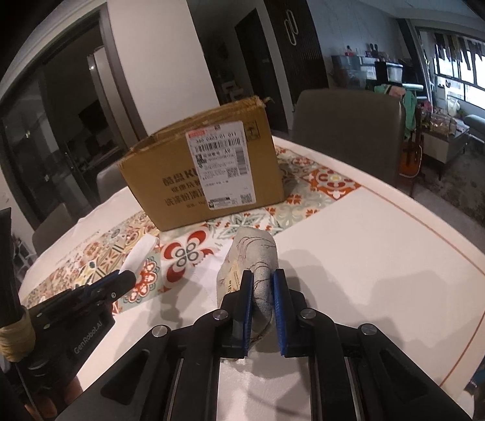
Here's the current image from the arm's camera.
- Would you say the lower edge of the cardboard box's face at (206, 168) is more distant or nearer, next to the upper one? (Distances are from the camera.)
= more distant
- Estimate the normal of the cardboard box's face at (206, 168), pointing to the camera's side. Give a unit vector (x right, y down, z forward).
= [0.00, 0.62, -0.78]
